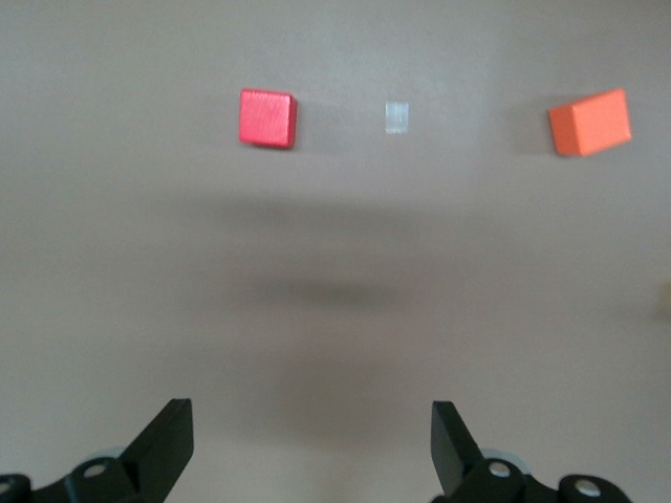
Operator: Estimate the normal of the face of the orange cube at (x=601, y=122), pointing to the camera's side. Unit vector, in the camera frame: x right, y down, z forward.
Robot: x=-0.06, y=0.33, z=-0.94
